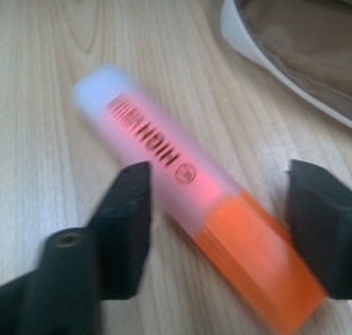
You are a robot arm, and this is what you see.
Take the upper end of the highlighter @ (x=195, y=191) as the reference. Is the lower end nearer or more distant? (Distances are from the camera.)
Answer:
nearer
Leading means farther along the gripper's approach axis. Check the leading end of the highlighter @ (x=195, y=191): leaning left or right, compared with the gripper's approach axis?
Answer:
left
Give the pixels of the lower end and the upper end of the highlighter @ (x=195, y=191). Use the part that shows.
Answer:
(x=310, y=315) and (x=88, y=74)
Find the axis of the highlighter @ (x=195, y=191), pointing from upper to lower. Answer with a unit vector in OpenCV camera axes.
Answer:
x=0.63, y=0.69, z=-0.35
